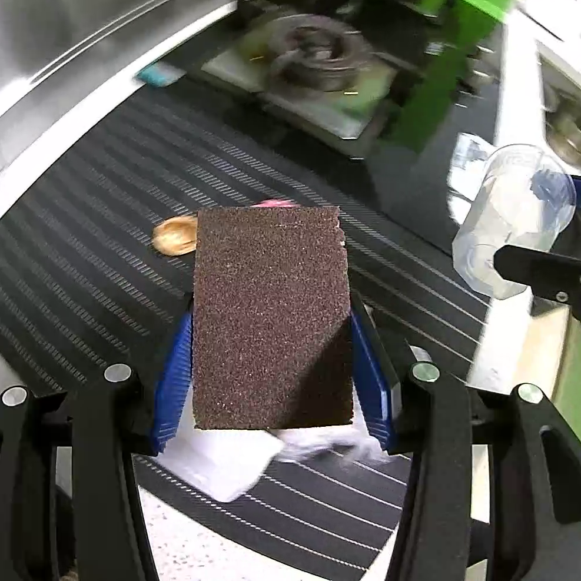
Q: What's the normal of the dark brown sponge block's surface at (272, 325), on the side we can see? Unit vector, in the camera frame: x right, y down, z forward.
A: x=0.07, y=-0.16, z=-0.98
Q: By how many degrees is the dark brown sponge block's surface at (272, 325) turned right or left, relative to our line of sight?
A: right by 2 deg
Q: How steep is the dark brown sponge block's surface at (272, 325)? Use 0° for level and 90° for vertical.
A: 10 deg
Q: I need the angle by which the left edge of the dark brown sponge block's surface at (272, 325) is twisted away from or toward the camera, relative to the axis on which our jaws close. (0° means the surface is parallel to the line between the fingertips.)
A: 0 deg
